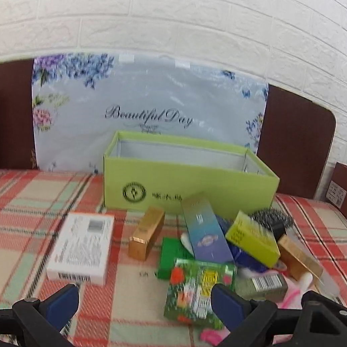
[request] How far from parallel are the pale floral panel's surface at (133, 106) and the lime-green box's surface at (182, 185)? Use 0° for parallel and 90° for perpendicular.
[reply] 3°
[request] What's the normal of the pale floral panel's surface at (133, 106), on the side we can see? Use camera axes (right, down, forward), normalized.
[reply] (0.10, 0.36, -0.93)
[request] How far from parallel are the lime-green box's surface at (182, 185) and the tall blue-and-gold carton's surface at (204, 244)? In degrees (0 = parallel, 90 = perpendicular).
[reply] 89°
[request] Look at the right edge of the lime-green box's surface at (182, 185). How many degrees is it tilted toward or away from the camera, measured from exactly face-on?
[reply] 7° away
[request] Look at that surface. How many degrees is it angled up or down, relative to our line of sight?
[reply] 27° down
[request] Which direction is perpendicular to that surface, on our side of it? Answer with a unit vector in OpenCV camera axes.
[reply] (0.07, 0.41, -0.91)
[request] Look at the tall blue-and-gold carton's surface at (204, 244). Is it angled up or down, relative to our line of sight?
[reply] up
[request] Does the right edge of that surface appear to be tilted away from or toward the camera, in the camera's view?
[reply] toward
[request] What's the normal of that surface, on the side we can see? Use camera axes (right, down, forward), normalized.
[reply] (-0.41, -0.80, -0.43)
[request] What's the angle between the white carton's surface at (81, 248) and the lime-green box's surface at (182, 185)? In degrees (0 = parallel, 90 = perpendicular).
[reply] 89°
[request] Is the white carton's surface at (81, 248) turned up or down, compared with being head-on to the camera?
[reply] up
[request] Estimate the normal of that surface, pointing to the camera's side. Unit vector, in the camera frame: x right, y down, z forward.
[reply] (0.15, -0.90, -0.41)
